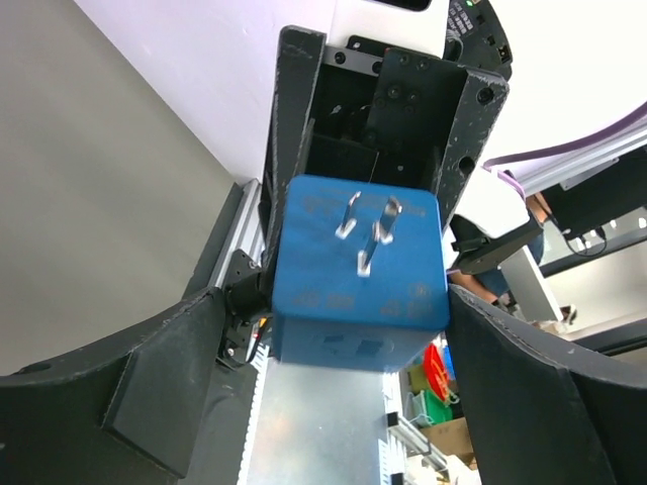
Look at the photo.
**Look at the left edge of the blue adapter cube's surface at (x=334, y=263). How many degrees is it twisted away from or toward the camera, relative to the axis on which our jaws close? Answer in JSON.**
{"direction": "toward", "degrees": 8}

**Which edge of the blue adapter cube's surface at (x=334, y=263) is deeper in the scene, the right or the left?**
right

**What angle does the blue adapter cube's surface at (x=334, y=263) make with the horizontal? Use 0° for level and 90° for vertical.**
51°

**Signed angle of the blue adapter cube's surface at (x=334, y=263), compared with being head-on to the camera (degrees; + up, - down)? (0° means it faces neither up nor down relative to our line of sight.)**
29

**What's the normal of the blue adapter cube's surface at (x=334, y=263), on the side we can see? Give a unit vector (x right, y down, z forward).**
[0.11, -0.53, -0.84]

